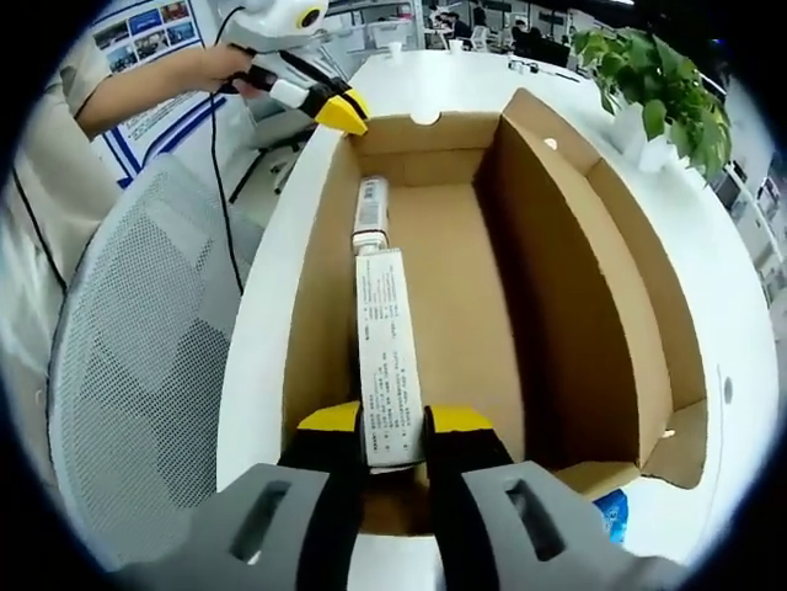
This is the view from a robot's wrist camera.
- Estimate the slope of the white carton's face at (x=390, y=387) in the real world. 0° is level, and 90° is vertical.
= 7 degrees.
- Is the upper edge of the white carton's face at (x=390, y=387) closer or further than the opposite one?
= Further.
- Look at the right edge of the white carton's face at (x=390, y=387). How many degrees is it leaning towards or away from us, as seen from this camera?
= 1 degree towards.
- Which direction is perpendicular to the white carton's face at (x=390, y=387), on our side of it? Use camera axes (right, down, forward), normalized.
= (-0.01, -0.52, -0.85)
